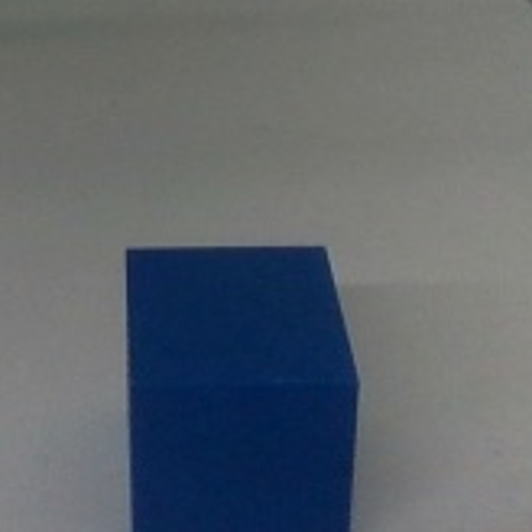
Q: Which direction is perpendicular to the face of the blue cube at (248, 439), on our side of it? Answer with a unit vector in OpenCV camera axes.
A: x=0.13, y=0.55, z=-0.82
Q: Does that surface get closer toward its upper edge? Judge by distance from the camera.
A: yes
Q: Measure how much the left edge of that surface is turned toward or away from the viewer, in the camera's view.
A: toward by 9 degrees
